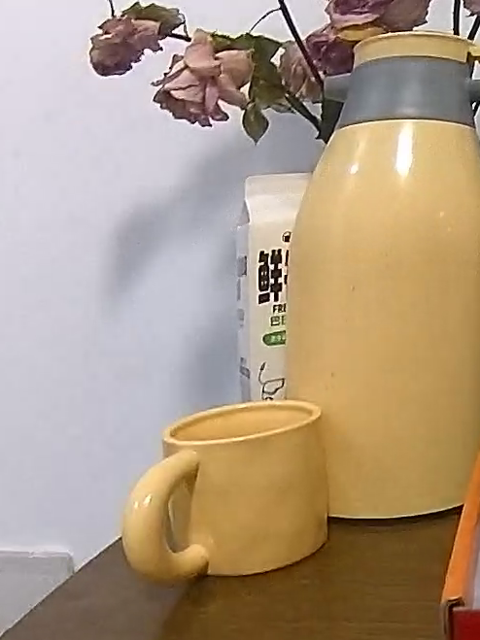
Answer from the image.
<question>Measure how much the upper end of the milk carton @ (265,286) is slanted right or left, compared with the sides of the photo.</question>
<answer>3° right</answer>
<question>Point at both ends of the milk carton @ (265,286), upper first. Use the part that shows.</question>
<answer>(273,174) and (264,399)</answer>
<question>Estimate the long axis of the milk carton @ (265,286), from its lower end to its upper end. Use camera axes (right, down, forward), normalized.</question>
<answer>[-0.04, -1.00, -0.03]</answer>
